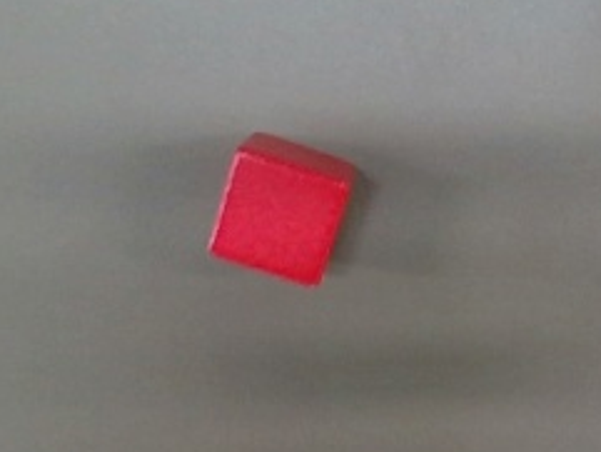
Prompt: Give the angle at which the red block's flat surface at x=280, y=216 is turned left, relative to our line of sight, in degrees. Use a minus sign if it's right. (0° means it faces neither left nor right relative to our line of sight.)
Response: 3

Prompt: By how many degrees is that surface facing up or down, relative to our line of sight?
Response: down by 14°

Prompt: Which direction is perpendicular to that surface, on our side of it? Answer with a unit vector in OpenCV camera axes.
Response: (-0.04, 0.25, -0.97)

